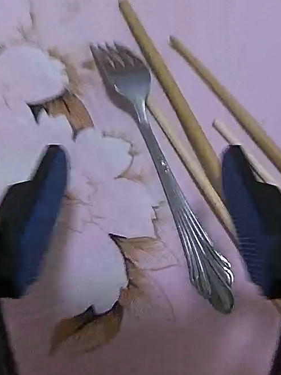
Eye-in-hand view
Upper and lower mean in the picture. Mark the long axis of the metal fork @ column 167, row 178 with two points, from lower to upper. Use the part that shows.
column 226, row 314 and column 109, row 38
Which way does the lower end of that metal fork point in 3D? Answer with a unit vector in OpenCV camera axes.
[0.33, 0.88, -0.35]
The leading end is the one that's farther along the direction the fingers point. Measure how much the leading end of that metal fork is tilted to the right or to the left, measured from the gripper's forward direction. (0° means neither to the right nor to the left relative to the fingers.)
to the left by 22 deg
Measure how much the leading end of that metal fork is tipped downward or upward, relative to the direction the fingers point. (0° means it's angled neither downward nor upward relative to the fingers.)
upward by 32 deg
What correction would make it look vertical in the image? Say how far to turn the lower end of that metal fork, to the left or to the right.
turn it to the left by 23 deg
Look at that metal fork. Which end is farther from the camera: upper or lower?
the upper end
